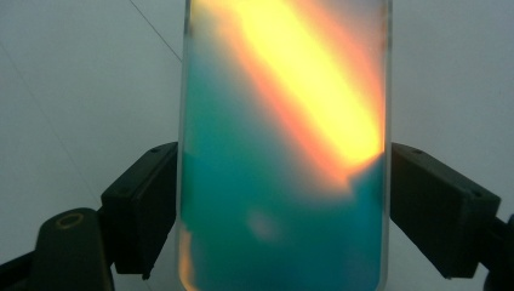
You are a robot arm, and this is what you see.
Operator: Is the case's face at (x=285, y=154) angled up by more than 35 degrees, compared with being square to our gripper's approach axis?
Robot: no
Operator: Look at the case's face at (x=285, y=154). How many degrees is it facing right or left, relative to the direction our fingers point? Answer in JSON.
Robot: {"direction": "left", "degrees": 1}
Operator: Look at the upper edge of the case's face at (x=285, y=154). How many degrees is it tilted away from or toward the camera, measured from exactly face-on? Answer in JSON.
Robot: {"direction": "away", "degrees": 1}
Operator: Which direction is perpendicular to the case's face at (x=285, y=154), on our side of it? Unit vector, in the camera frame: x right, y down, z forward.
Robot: x=0.00, y=-0.05, z=-1.00
